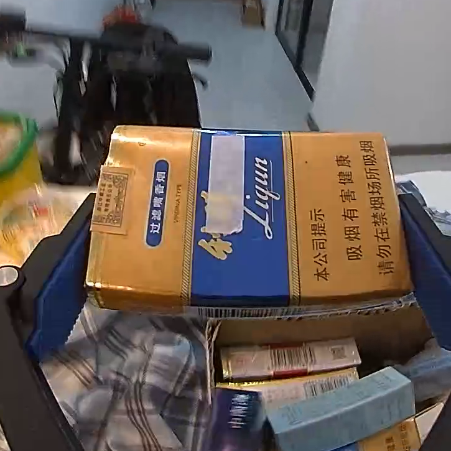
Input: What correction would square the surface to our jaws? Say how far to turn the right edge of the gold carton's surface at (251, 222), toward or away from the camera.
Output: turn it toward the camera by 4 degrees
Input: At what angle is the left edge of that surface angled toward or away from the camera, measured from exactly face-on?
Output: toward by 5 degrees
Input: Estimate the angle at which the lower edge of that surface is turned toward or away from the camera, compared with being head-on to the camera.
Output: toward by 20 degrees
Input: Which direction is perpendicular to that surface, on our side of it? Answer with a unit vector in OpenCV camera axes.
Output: x=0.02, y=-0.32, z=-0.95
